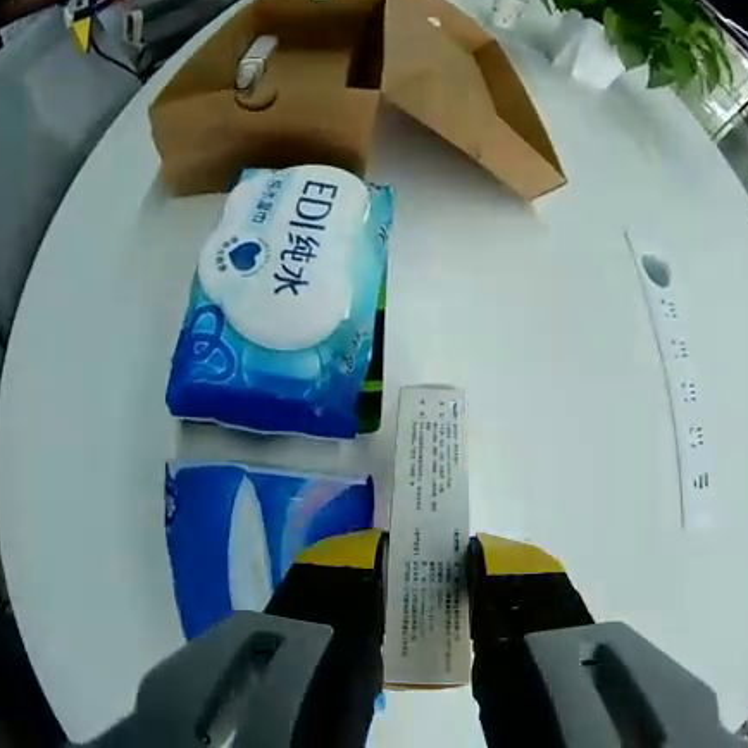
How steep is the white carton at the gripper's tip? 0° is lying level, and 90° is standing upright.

22°

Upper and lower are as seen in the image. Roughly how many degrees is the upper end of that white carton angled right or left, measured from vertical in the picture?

Right by 1°

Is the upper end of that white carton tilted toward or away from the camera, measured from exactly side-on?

Away

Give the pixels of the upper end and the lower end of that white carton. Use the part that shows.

(431, 386) and (426, 687)

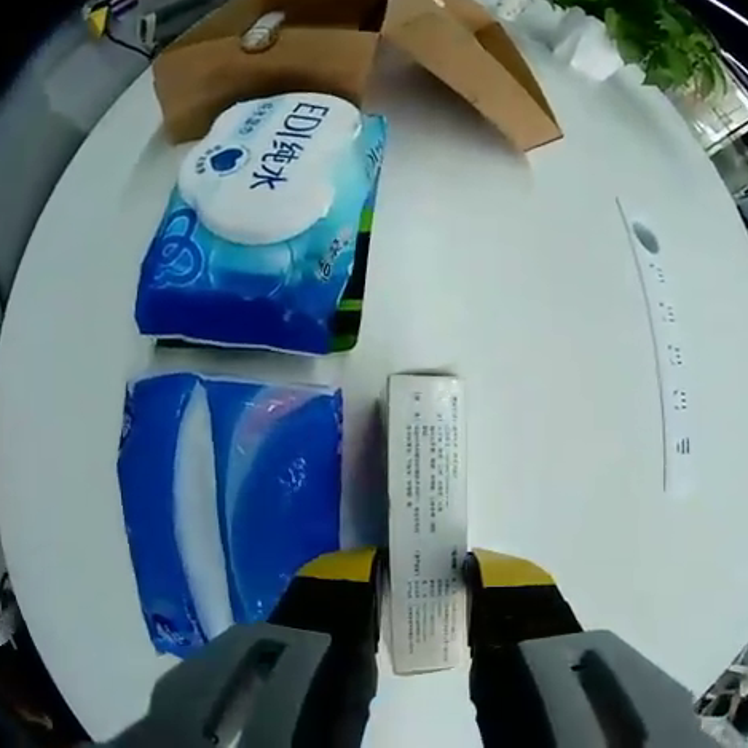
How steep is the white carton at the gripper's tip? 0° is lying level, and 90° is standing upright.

10°

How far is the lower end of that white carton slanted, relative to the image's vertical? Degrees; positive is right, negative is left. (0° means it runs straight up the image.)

0

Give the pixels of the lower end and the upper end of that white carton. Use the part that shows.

(427, 674) and (425, 375)

